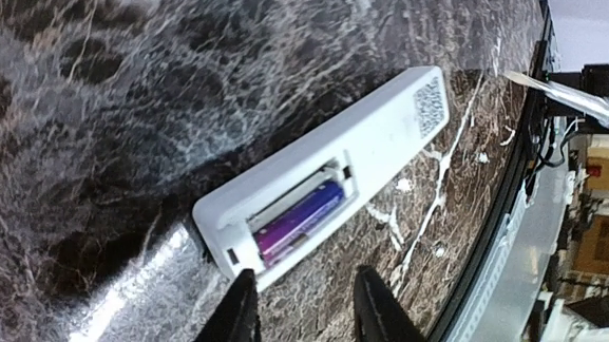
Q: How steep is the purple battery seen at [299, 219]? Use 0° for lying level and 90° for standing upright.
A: 1 degree
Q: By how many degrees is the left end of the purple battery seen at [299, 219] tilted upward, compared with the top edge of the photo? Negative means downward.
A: -38
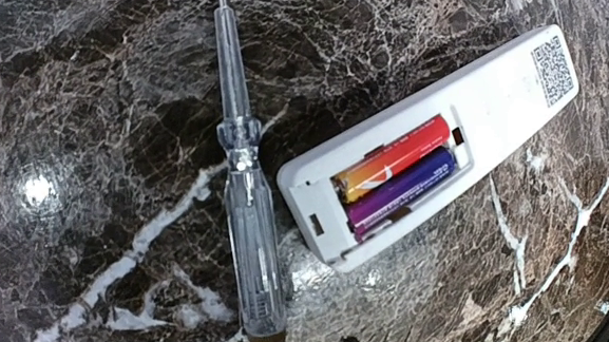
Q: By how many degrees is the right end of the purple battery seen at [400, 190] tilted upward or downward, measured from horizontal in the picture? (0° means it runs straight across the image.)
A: up by 34 degrees
